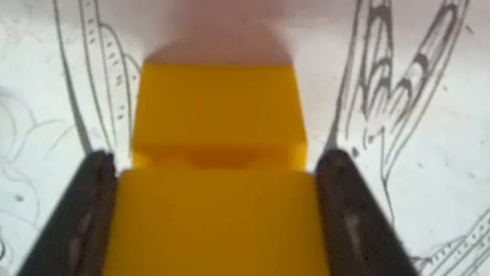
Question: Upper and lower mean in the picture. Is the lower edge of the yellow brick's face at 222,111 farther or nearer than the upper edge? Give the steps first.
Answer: Normal (right, down, forward): x=0.04, y=-0.76, z=-0.65
Result: nearer

